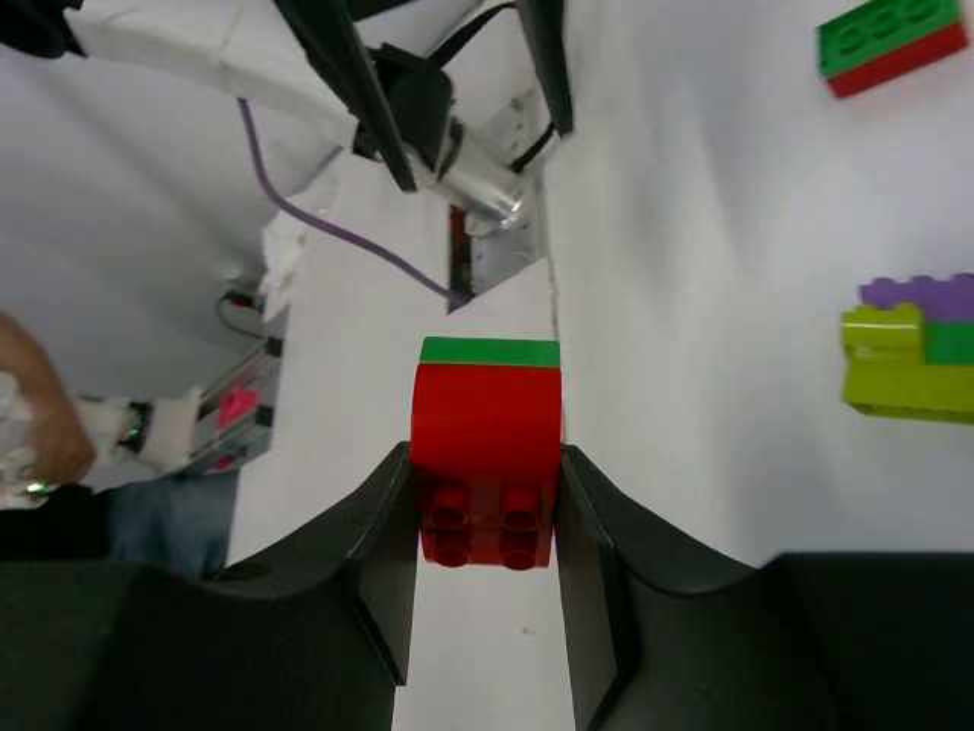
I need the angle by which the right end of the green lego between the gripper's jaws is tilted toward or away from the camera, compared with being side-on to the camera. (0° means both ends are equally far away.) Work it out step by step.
Ends: right <559, 354>; left <420, 350>
Axis, left to right (right, down, forward): x=1.00, y=0.03, z=-0.06
Result: Toward the camera by 3 deg
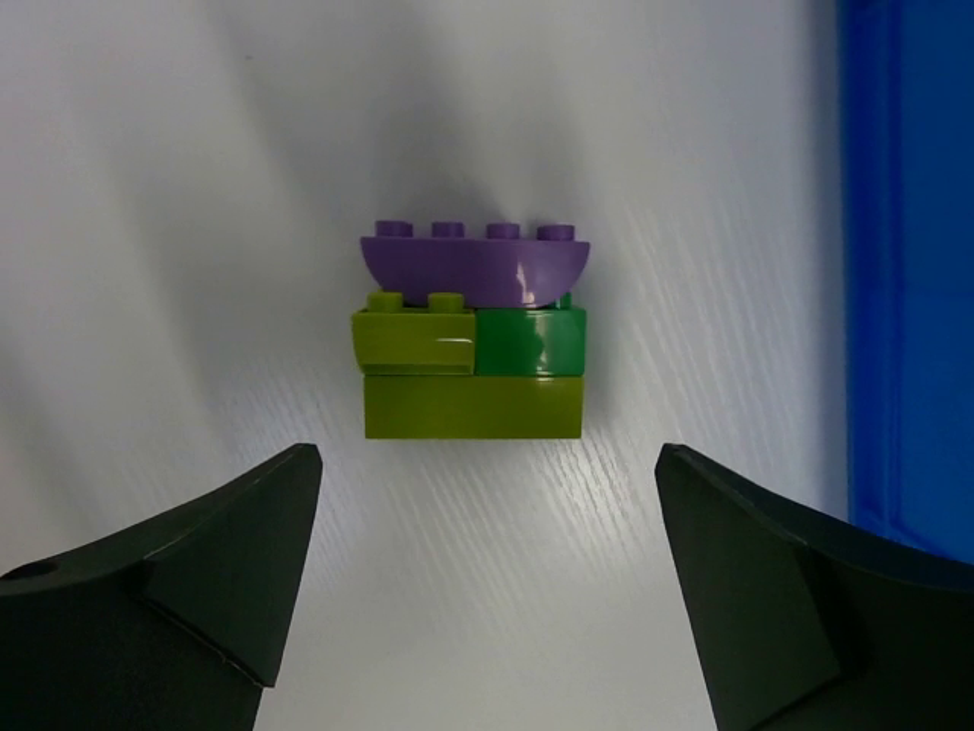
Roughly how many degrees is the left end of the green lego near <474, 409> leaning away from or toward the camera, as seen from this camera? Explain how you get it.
Ends: left <364, 410>; right <584, 407>
Axis, right to left (right, down, forward): x=-1.00, y=0.01, z=-0.06
Result: Toward the camera by 2 deg
